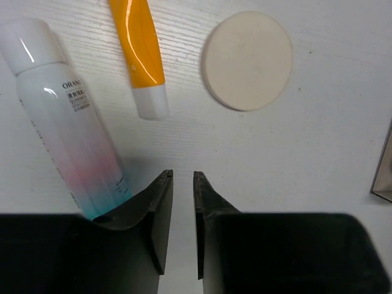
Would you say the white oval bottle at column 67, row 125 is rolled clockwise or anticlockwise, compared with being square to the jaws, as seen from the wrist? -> anticlockwise
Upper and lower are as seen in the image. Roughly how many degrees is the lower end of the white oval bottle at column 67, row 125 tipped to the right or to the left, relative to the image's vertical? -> right by 27 degrees
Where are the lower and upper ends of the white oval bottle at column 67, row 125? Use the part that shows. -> column 110, row 210 and column 14, row 20
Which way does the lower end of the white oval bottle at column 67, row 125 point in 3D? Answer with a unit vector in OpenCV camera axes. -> (0.31, 0.90, 0.30)
